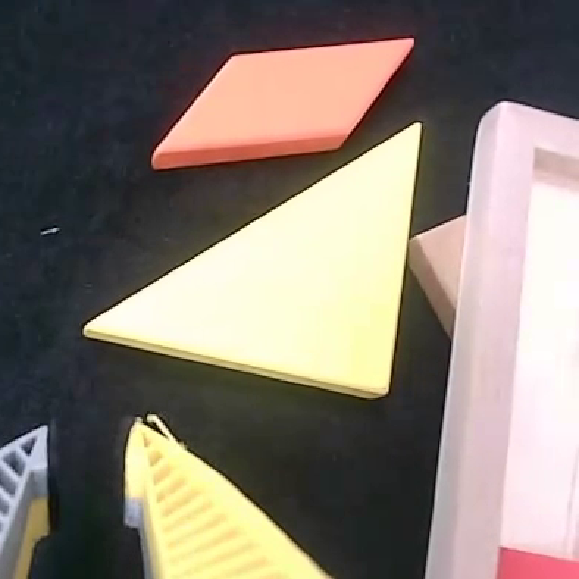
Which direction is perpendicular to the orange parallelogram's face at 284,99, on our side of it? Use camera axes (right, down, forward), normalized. (0.26, -0.41, -0.87)
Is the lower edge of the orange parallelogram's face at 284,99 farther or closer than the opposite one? closer
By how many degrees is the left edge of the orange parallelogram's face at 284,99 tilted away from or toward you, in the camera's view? toward by 17 degrees
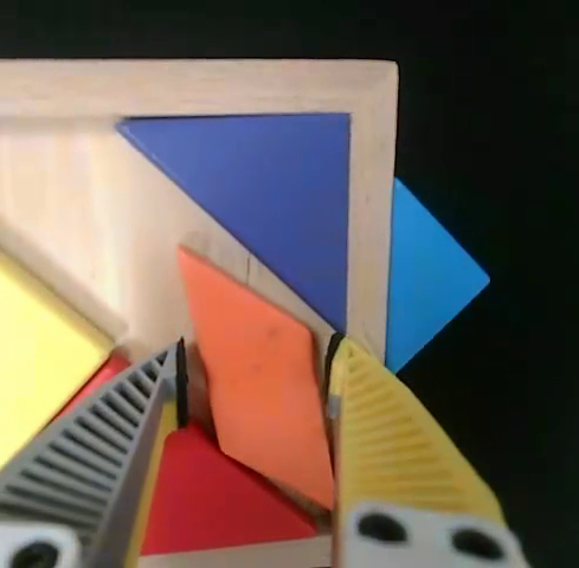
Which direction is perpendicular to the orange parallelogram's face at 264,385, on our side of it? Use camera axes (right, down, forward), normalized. (0.17, 0.28, -0.94)
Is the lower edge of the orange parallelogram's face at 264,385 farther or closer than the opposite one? farther
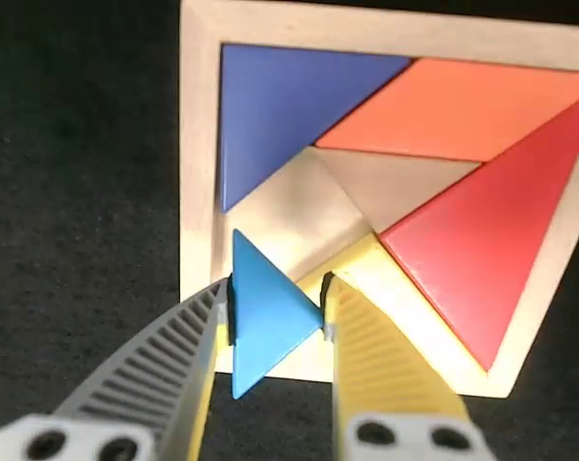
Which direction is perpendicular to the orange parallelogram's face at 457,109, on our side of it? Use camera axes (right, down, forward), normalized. (0.02, 0.46, -0.89)
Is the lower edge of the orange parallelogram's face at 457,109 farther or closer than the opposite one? farther
